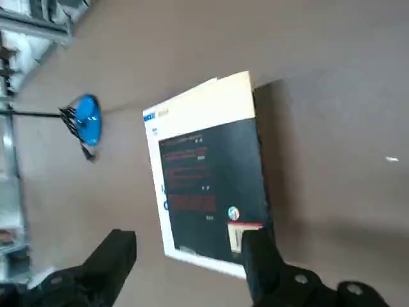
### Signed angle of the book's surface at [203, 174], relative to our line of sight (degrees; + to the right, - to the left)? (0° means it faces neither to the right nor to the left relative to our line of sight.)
-46

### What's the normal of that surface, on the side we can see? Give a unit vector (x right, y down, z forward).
[-0.71, 0.07, -0.70]

